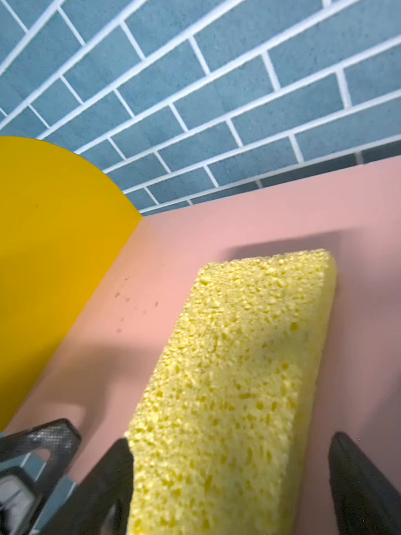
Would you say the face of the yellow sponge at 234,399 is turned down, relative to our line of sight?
No
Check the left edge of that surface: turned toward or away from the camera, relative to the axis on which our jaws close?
Away
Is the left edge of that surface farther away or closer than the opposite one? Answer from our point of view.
Farther away
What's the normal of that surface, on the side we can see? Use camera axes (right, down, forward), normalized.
x=-0.50, y=-0.64, z=-0.58
